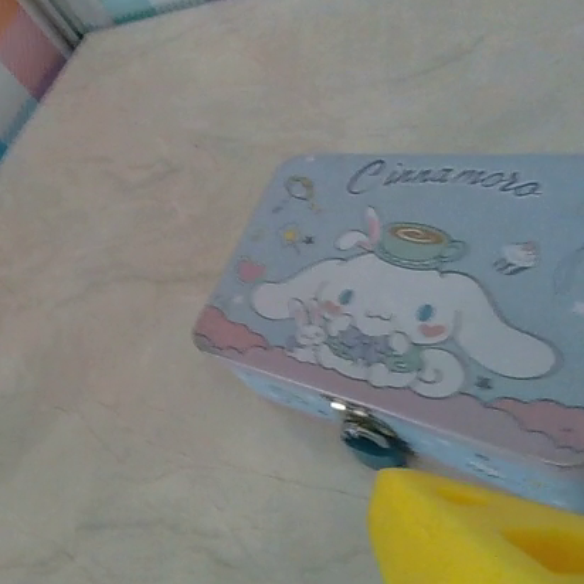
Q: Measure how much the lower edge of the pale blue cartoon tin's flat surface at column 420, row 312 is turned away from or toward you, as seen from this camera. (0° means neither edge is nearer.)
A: 28 degrees toward me.
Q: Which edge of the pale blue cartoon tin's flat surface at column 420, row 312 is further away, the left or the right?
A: The left edge.
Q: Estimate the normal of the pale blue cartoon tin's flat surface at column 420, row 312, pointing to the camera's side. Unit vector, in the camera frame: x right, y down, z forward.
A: [-0.37, -0.49, -0.79]
